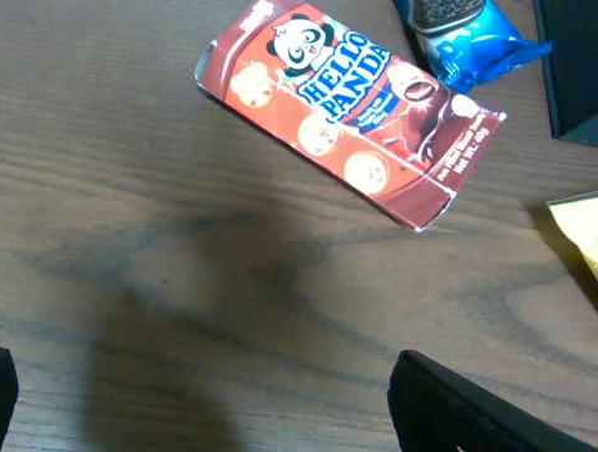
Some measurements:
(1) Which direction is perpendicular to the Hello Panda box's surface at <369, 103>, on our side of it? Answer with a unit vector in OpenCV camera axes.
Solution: (0.20, -0.24, -0.95)
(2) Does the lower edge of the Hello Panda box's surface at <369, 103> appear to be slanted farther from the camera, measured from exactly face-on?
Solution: no
